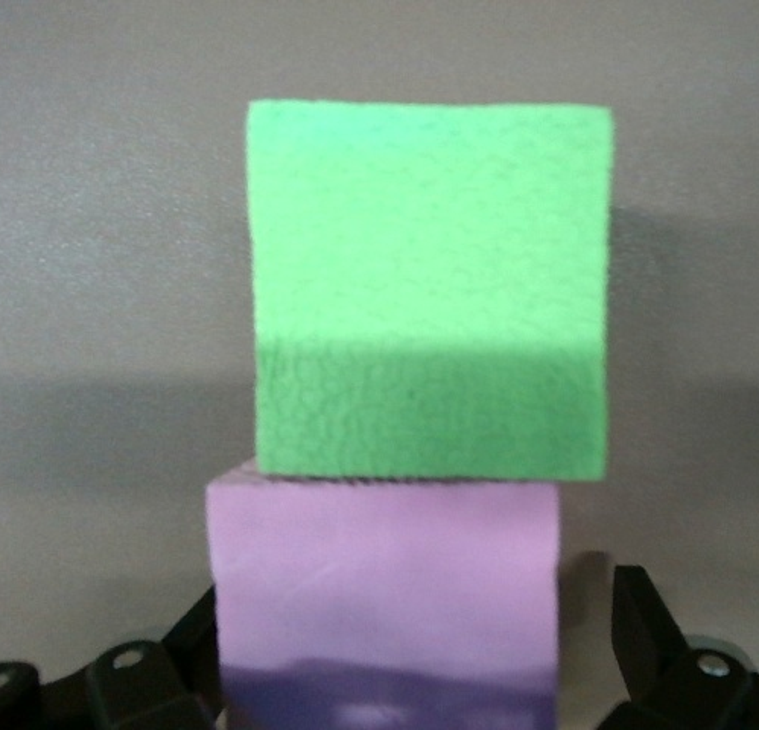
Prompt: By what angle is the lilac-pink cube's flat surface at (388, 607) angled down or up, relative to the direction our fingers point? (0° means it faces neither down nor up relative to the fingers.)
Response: 3 deg down

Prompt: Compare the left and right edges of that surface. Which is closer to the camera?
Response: the right edge

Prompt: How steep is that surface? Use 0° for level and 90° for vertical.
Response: 3 deg

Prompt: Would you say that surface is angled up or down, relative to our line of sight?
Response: down

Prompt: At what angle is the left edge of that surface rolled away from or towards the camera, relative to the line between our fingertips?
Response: 1 deg away from the camera

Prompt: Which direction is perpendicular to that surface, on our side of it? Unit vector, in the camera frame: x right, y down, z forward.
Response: x=-0.19, y=0.13, z=-0.97

